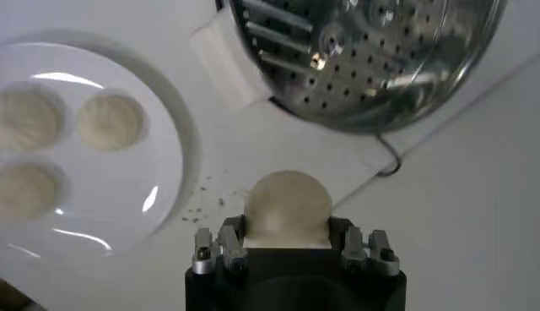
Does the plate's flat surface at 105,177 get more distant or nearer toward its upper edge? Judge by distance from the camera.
nearer
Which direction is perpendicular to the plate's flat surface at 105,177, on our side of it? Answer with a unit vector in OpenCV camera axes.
x=0.17, y=0.30, z=-0.94
